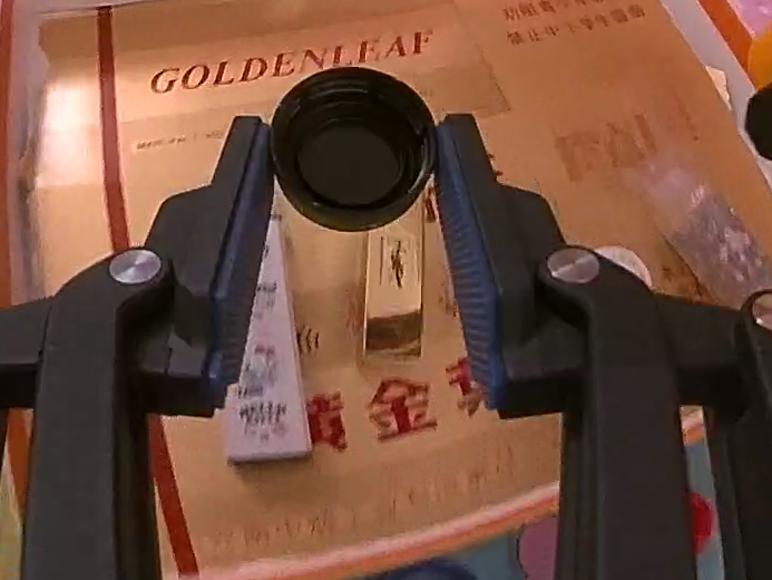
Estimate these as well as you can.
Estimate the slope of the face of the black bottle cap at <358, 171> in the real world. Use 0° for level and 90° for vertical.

30 degrees

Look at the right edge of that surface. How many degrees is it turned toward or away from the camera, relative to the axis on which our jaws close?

4 degrees away from the camera

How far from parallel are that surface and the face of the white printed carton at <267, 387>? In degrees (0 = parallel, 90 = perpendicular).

24 degrees

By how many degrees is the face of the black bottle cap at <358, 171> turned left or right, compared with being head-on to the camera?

5 degrees right

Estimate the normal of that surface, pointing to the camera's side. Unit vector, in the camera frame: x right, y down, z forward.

x=0.13, y=0.20, z=-0.97

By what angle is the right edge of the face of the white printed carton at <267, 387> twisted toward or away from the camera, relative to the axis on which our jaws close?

6 degrees away from the camera

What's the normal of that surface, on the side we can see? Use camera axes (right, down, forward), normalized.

x=0.16, y=-0.22, z=-0.96

